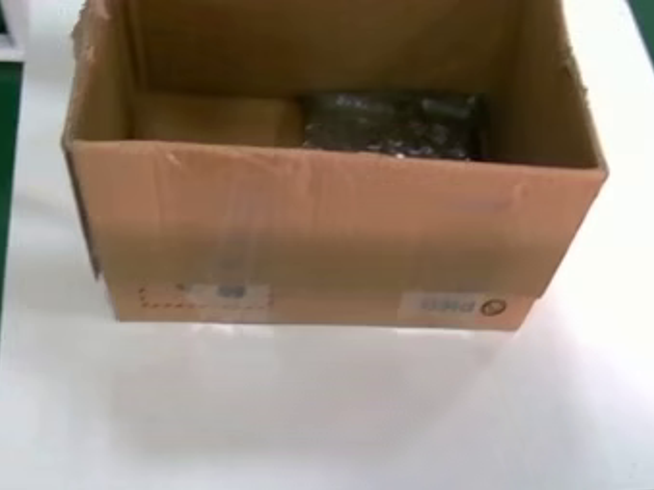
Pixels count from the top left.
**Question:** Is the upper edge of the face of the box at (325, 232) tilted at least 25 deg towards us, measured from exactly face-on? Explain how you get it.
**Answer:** Normal (right, down, forward): [0.03, 0.74, -0.67]
Result: yes

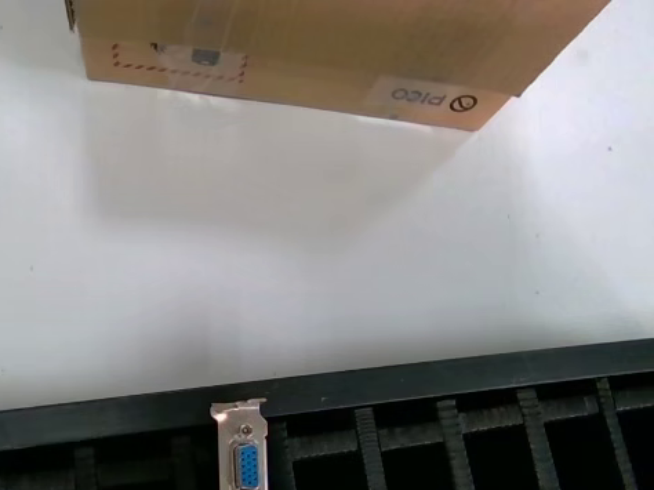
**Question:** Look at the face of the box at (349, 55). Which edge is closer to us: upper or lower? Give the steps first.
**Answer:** Normal (right, down, forward): [0.00, 0.92, -0.40]
Result: upper

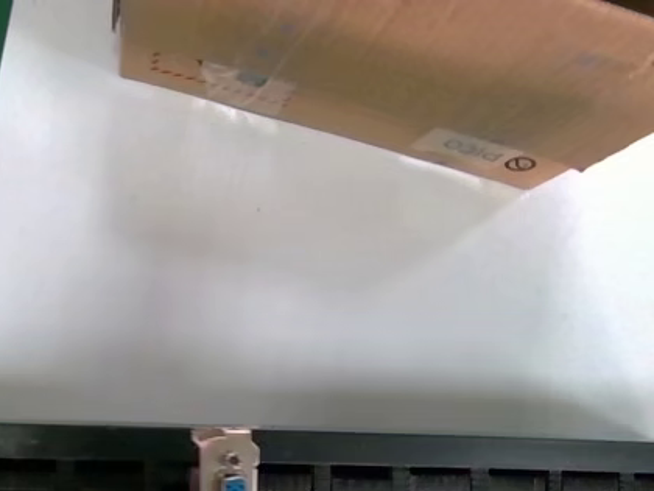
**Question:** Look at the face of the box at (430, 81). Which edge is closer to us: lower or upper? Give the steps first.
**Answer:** Normal (right, down, forward): [-0.17, 0.93, -0.34]
Result: upper

